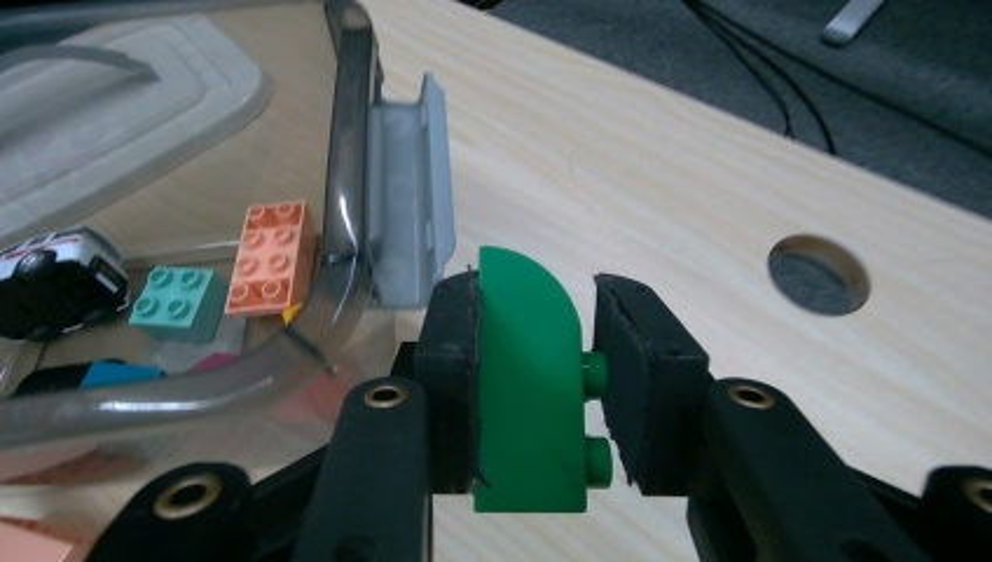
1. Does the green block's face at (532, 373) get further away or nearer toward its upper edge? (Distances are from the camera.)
further away
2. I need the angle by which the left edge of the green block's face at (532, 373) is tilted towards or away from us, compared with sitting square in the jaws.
2 degrees away
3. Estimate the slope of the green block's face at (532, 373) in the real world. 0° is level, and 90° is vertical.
9 degrees
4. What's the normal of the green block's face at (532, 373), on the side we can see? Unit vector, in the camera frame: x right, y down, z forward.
(-0.03, -0.37, -0.93)
